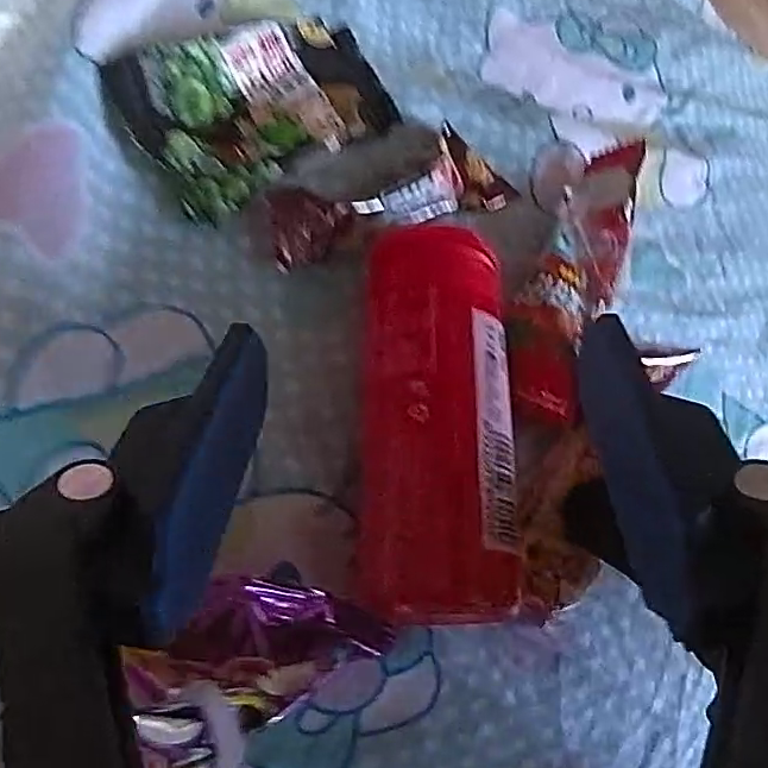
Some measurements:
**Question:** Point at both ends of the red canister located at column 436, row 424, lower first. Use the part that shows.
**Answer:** column 442, row 623 and column 430, row 222

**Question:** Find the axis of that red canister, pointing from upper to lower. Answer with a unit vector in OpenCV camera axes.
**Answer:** [-0.01, 0.92, -0.40]

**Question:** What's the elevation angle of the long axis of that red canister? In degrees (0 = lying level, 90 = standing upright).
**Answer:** 3 deg.

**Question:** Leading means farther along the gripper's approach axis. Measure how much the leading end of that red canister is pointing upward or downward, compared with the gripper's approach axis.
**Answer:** 34 deg up.

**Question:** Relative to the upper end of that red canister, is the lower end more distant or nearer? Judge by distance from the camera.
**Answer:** Nearer.

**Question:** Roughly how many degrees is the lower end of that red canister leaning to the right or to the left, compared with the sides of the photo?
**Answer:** 2 deg right.

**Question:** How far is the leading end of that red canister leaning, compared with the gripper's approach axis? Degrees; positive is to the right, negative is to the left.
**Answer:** -1

